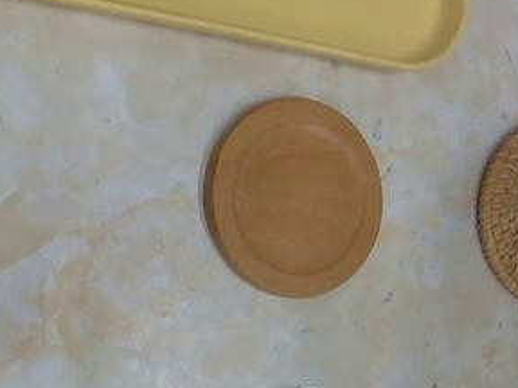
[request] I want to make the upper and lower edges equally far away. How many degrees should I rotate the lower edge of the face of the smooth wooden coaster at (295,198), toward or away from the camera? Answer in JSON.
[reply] {"turn": "away", "degrees": 7}
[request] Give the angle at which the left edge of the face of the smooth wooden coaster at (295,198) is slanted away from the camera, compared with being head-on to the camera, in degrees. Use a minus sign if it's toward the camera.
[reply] -33
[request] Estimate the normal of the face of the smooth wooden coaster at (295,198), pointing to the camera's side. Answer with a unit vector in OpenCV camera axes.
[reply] [0.50, -0.11, -0.86]
